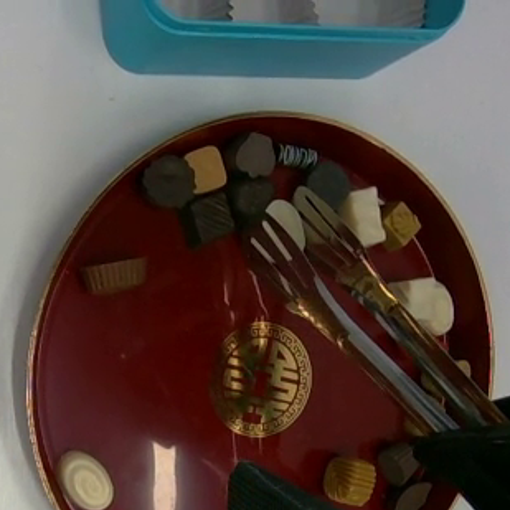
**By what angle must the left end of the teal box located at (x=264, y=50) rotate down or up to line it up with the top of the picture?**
Turn it down by 1°.

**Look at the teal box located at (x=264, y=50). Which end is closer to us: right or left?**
Left.

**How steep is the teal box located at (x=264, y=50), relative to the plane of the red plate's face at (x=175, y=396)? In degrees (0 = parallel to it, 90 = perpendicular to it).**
2°.

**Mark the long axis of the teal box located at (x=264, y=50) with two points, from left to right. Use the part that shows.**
(x=99, y=46) and (x=450, y=55)

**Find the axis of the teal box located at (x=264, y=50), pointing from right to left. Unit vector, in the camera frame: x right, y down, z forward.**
(-0.87, 0.01, -0.49)

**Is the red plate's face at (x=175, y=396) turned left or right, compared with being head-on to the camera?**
Right.

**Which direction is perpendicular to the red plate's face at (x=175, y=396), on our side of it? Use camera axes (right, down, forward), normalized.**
(0.52, -0.09, -0.85)

